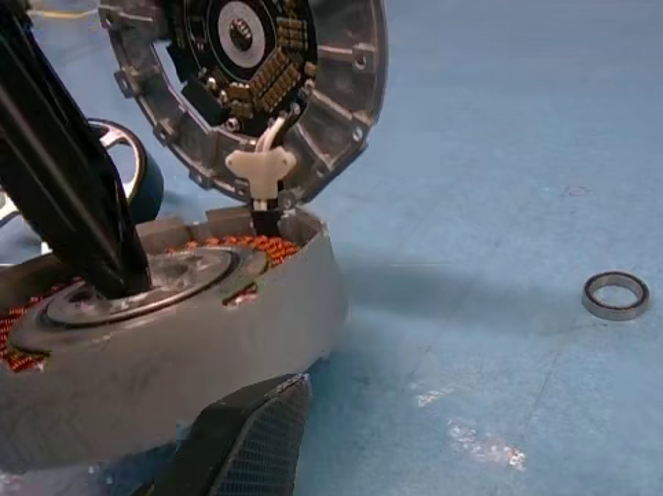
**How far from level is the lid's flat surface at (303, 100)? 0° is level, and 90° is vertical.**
71 deg.

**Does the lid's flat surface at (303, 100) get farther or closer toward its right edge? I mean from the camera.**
Closer.

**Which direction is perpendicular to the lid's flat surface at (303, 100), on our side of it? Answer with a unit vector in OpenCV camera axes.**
x=-0.42, y=0.31, z=-0.85

